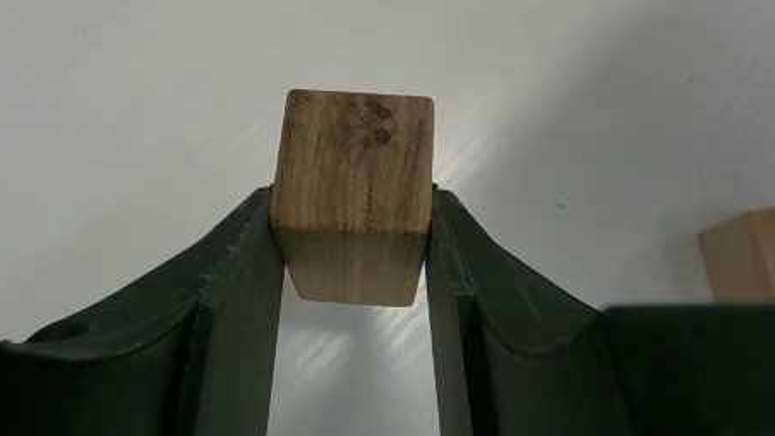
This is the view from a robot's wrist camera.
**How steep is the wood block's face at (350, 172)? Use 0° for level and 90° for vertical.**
8°

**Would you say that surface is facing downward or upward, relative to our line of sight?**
Up

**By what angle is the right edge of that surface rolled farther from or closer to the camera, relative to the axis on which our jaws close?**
1° farther

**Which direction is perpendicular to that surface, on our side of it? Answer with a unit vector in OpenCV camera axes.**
[0.02, -0.34, -0.94]

